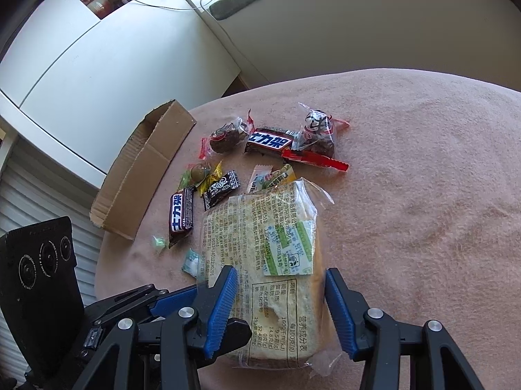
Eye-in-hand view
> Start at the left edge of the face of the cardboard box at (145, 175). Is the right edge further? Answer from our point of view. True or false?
true
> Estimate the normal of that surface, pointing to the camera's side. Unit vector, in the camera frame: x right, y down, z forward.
x=0.84, y=0.13, z=-0.53
